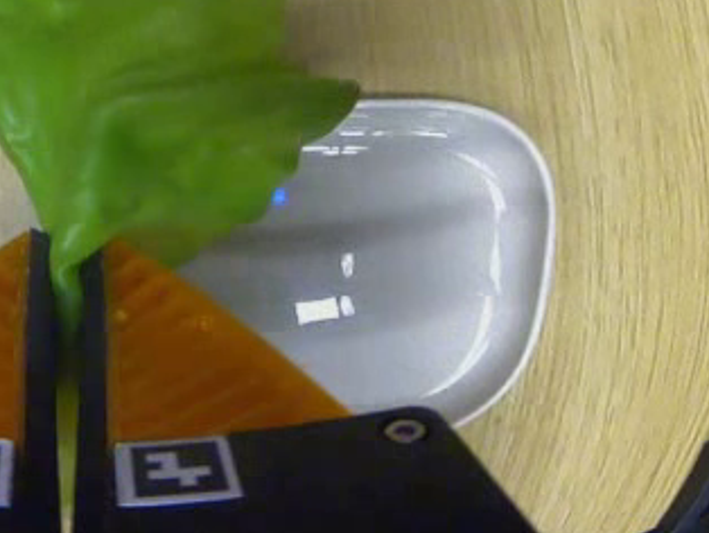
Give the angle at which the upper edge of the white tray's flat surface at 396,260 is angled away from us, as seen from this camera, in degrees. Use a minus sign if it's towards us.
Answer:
-13
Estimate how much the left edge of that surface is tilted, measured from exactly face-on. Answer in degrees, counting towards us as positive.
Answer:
14
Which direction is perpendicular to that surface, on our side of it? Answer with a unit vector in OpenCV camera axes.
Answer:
(0.17, 0.23, -0.96)
